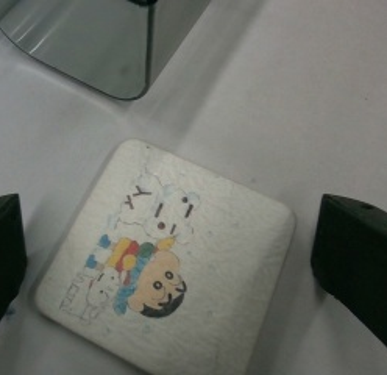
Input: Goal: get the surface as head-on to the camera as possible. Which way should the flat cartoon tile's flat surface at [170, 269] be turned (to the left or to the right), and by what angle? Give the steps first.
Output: Normal (right, down, forward): x=0.15, y=-0.37, z=-0.92
Result: turn it 5° left
